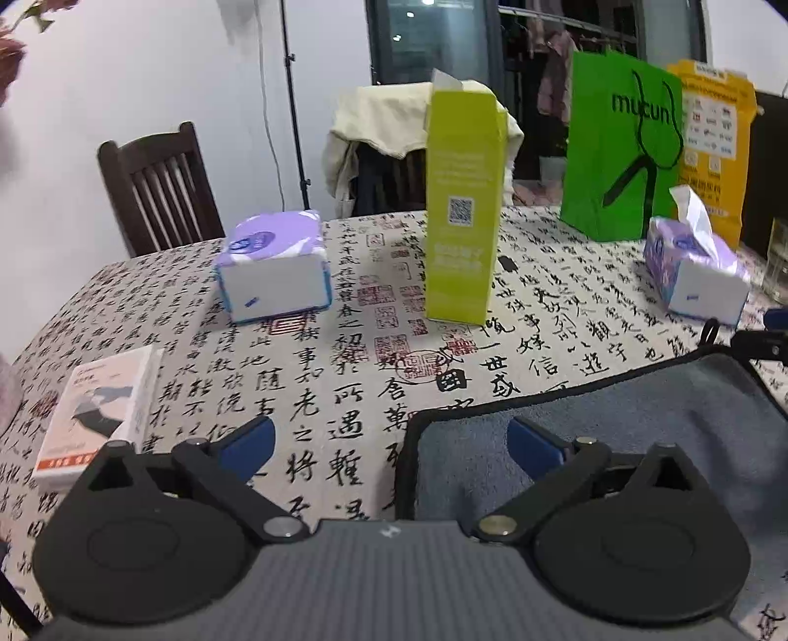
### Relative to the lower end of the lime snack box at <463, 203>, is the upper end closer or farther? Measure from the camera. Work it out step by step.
Ends: upper <465, 85>; lower <456, 322>
Axis, lower to upper (right, down, forward): (-0.03, -0.83, -0.56)
Result: Closer

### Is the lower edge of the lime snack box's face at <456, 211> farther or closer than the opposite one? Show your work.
Normal (right, down, forward): (-0.26, 0.55, -0.79)
Result: Farther

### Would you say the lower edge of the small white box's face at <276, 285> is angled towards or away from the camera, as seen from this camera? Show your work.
Normal (right, down, forward): (0.21, 0.54, -0.81)
Result: Away from the camera

